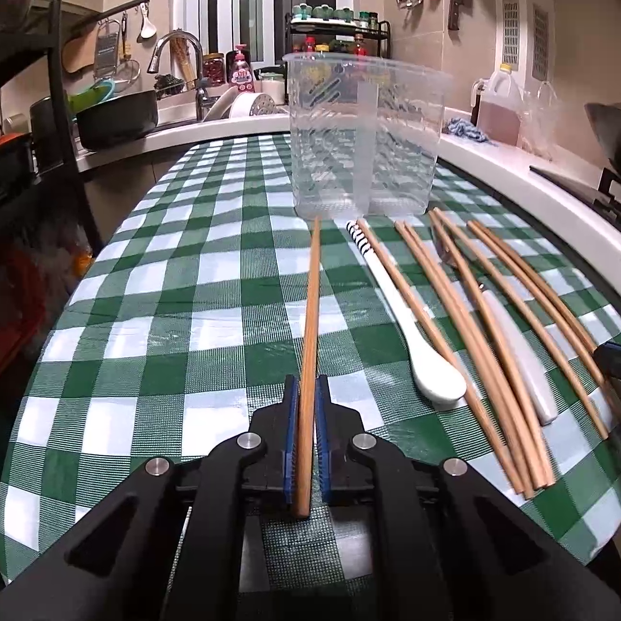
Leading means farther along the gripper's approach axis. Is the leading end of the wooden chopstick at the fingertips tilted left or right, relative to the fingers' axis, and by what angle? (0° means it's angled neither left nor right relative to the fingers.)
Right by 3°.

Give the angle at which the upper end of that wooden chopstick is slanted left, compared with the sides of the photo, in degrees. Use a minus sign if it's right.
-3

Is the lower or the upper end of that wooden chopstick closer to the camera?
The lower end.

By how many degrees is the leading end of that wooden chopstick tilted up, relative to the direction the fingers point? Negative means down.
25

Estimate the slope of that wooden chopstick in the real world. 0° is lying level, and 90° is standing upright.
3°.

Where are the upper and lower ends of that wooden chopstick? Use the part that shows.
x=316, y=218 and x=300, y=517

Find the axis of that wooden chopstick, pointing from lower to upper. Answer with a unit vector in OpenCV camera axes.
x=0.04, y=-0.65, z=0.76

